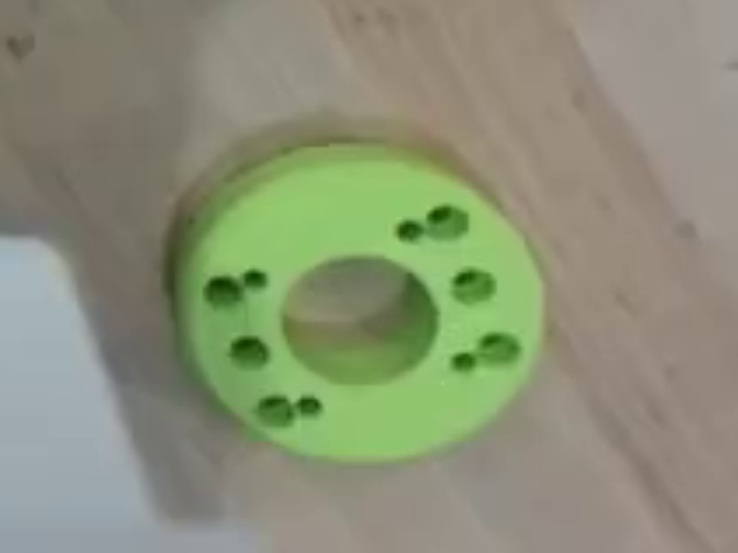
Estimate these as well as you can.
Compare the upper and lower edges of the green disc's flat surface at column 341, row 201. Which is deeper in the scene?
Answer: Lower.
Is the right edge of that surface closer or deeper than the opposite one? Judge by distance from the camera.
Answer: Deeper.
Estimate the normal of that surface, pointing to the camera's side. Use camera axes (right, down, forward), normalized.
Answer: [0.21, 0.45, -0.87]
